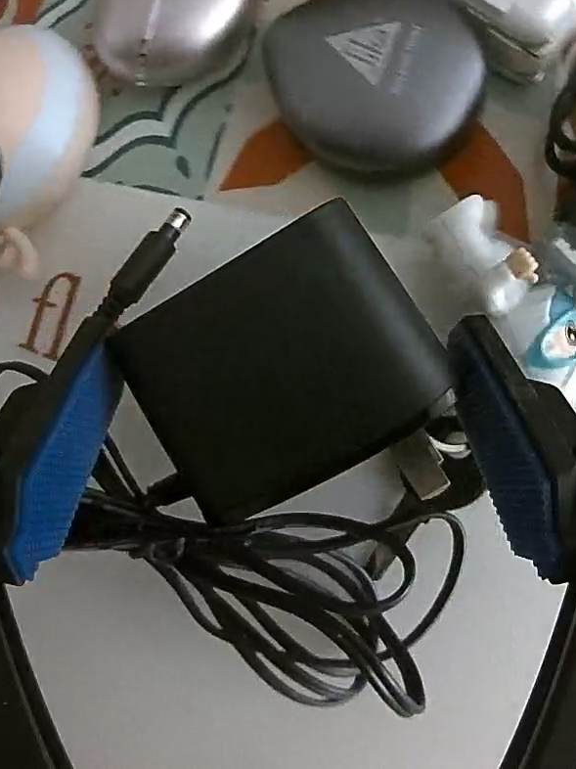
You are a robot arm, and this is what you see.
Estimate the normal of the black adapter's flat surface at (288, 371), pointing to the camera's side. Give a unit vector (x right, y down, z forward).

(-0.12, 0.03, -0.99)

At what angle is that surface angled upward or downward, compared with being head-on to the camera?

1° downward

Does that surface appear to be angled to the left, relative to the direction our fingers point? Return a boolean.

true

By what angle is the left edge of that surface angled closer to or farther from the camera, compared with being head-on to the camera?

7° farther from the camera

